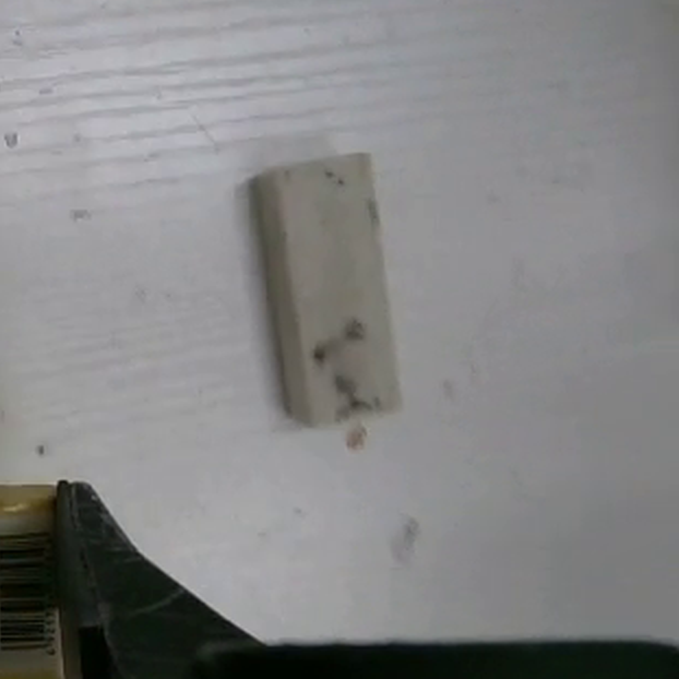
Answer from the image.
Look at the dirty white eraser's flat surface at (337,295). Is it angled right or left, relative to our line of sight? right
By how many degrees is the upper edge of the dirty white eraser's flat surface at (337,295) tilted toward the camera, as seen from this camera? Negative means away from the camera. 0
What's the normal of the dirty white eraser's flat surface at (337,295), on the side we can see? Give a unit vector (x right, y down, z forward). [0.46, 0.05, -0.89]
